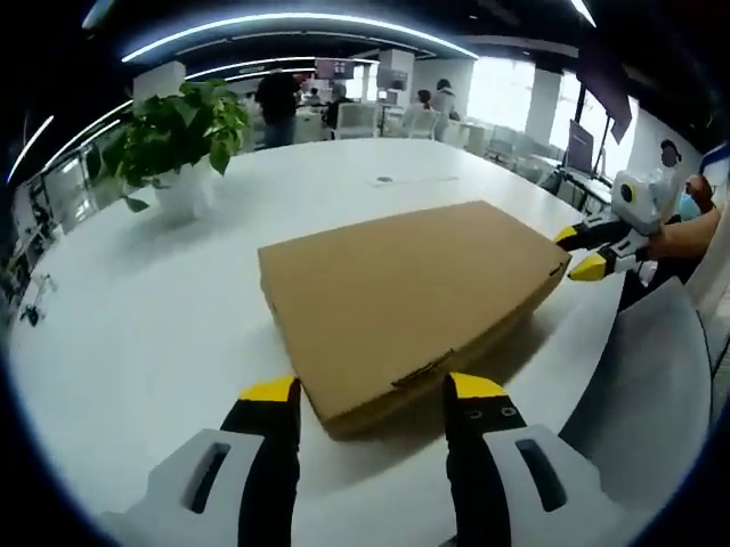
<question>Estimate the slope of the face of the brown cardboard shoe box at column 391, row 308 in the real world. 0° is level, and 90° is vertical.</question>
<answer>2°</answer>
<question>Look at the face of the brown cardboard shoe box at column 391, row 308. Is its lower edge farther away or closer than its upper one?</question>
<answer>Closer</answer>
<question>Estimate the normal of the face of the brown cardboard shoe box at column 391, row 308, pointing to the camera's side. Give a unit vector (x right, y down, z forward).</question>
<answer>[0.01, -0.76, -0.65]</answer>
